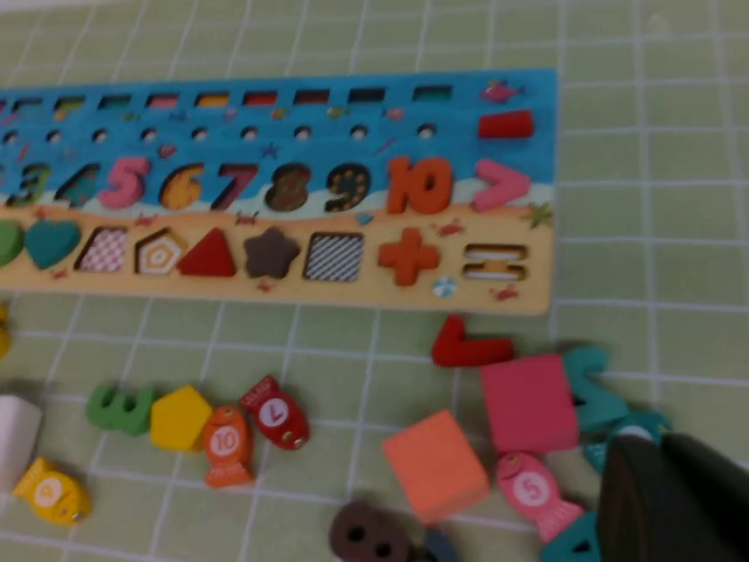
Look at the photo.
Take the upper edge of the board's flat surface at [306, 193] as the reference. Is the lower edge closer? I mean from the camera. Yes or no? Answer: Yes
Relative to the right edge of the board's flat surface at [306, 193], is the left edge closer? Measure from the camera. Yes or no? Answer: No
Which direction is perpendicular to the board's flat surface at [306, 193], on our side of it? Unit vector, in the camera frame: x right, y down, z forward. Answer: (-0.19, -0.53, -0.83)
